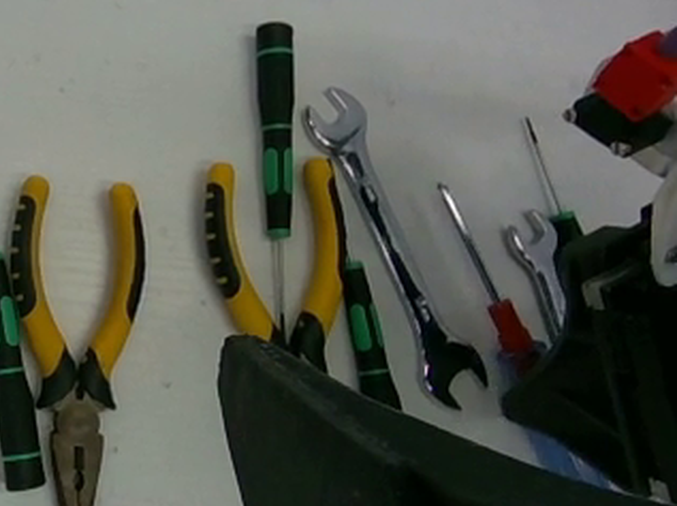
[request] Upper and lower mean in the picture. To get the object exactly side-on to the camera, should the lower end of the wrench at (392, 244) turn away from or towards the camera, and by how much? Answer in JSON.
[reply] {"turn": "towards", "degrees": 4}
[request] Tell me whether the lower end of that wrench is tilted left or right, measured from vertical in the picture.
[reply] right
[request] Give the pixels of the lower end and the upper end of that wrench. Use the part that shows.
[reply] (464, 407) and (323, 91)
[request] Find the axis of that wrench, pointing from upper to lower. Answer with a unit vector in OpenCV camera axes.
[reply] [0.38, 0.92, 0.05]
